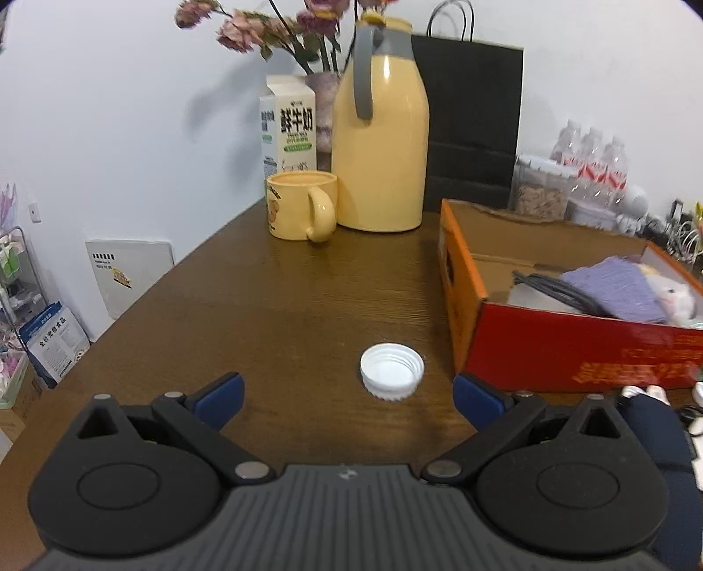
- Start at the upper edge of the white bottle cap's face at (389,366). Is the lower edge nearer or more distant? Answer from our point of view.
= nearer
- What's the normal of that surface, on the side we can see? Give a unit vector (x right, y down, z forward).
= x=0.02, y=-0.83, z=-0.56
